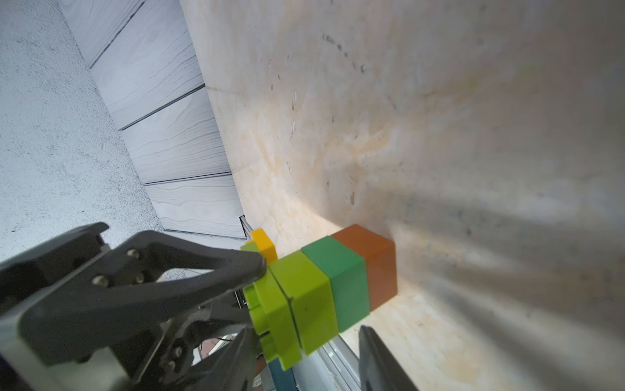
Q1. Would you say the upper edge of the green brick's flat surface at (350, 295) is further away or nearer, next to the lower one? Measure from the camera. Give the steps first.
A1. Normal (right, down, forward): (0.43, 0.23, -0.87)
Result: Nearer

